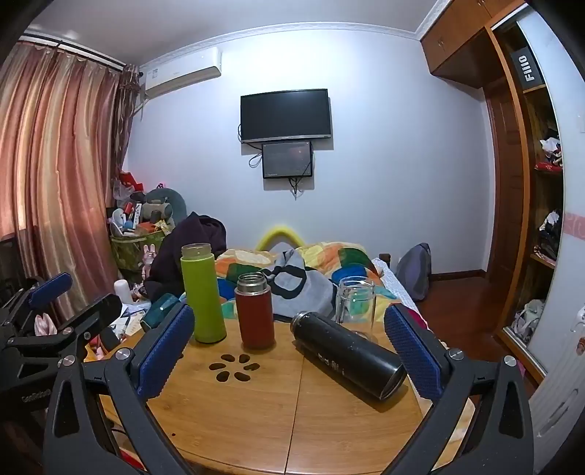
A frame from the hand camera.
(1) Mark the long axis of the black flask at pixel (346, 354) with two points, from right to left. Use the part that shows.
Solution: (401, 385) and (292, 319)
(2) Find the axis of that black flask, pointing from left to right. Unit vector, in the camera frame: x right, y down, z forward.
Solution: x=0.55, y=0.09, z=-0.83
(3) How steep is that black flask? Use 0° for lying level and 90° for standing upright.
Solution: 2 degrees
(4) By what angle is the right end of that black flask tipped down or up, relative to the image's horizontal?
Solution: down by 31 degrees
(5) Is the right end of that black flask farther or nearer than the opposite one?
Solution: nearer
